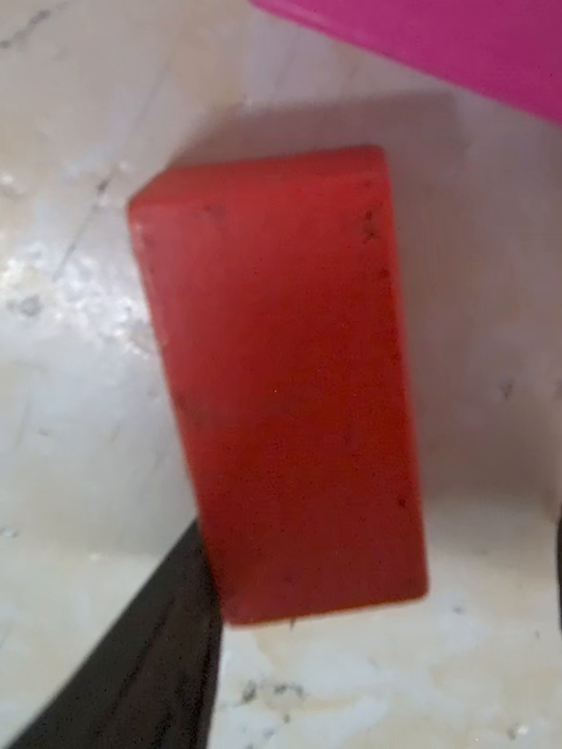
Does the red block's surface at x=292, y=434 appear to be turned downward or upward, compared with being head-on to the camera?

Down.

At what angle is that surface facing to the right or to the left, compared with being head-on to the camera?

4° left.

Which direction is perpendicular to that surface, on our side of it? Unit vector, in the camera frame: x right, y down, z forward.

(-0.07, 0.53, -0.85)

